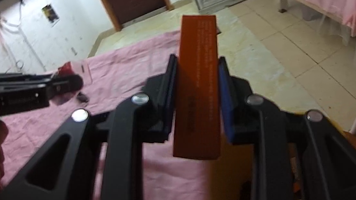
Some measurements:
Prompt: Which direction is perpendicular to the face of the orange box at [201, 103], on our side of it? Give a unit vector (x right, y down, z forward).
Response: [-0.08, -0.32, -0.94]

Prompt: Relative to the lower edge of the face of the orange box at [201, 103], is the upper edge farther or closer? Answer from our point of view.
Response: farther

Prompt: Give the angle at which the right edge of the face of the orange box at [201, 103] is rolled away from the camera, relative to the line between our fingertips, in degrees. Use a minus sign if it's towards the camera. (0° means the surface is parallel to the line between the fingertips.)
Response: 0

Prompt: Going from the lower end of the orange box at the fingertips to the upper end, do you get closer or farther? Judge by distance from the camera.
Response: farther

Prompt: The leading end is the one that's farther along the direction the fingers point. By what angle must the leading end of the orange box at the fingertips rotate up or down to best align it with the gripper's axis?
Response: turn it down by 32 degrees

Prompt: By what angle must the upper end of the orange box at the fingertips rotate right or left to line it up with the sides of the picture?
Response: 0 degrees

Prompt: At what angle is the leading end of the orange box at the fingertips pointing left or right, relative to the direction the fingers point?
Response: 0 degrees

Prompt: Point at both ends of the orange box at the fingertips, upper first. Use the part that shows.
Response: [197, 15] and [198, 159]

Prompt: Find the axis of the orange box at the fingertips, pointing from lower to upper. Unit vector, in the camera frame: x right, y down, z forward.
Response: [0.05, -0.95, 0.32]

